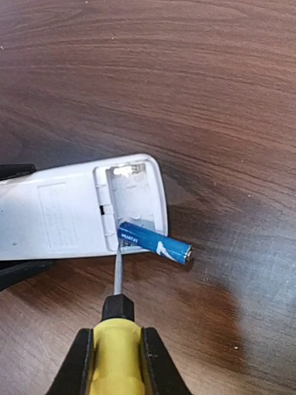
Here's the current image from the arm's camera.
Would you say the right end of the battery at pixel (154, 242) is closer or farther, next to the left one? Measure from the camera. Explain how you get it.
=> Ends: right (190, 256); left (118, 228)
Axis, left to right (right, down, forward): x=0.87, y=0.28, z=-0.41
Result: Closer.
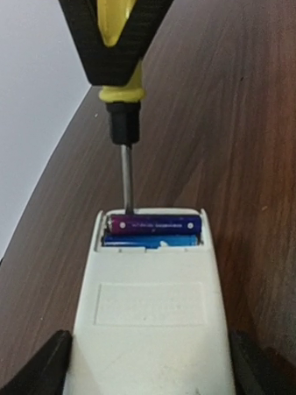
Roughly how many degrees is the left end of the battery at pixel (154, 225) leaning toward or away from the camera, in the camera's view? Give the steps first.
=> Ends: left (108, 224); right (200, 225)
Axis, right to left (right, down, forward): x=-1.00, y=-0.01, z=-0.04
Result: Toward by 4°.
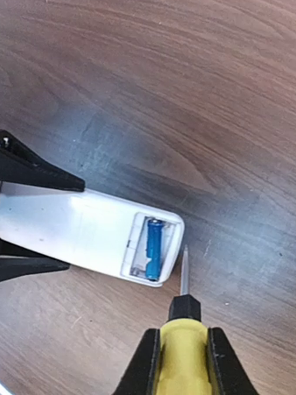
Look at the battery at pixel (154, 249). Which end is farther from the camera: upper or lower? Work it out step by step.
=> Ends: lower (153, 280); upper (155, 218)
Axis, upper to lower (right, down, forward): x=-0.04, y=0.98, z=0.20
Result: Lower.
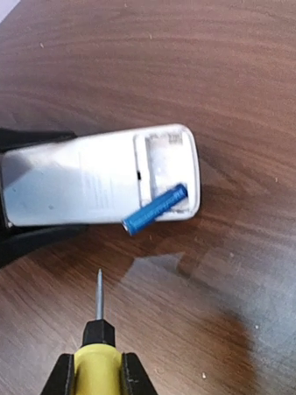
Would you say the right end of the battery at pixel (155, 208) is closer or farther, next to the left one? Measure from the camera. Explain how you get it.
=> Ends: right (185, 187); left (126, 230)
Axis, left to right (right, down, forward): x=0.78, y=-0.55, z=0.31
Result: Farther.
